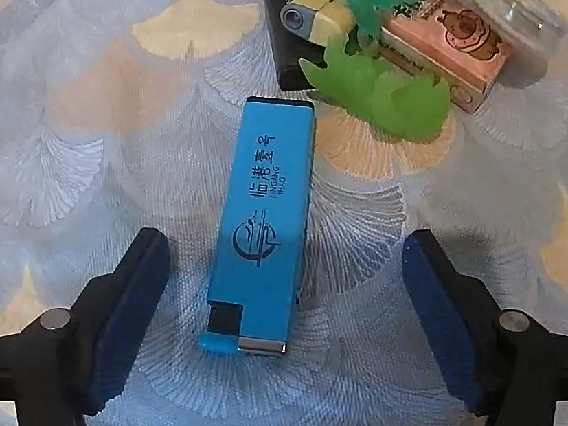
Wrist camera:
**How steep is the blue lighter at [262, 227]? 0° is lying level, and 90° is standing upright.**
0 degrees

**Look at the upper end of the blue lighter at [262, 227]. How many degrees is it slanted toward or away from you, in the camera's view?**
22 degrees away from me

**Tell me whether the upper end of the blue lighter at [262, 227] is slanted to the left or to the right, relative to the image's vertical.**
to the right

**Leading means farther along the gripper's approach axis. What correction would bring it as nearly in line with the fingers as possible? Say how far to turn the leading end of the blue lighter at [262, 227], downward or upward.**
turn it 40 degrees downward

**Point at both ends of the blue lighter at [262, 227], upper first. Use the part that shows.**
[284, 98] and [241, 356]

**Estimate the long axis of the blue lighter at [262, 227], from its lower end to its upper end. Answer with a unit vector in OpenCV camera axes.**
[0.13, -0.92, 0.38]

